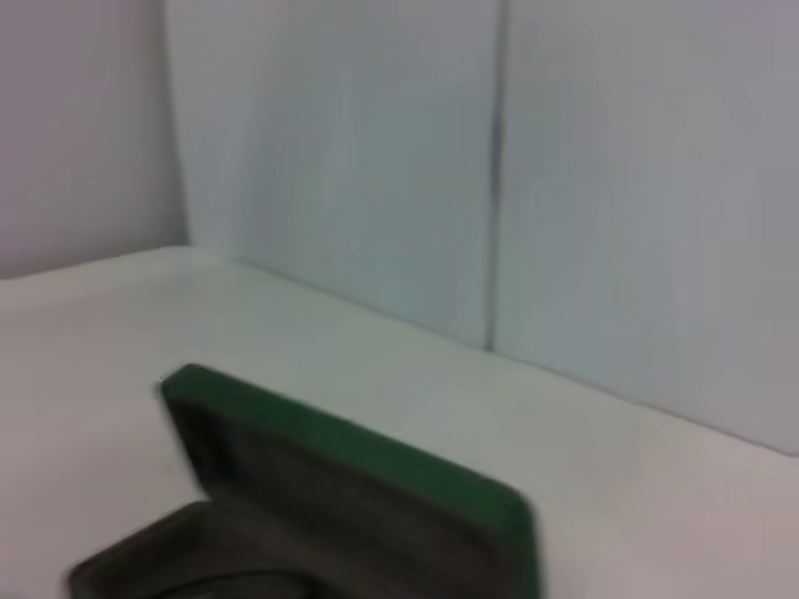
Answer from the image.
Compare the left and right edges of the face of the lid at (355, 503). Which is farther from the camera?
the left edge
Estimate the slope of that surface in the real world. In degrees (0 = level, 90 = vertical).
69°
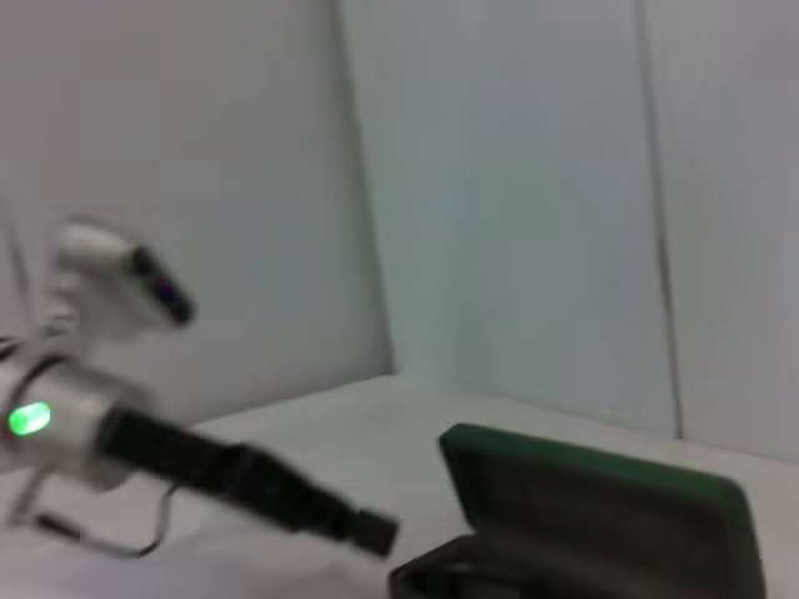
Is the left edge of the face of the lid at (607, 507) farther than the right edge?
yes
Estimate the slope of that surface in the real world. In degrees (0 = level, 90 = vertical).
76°
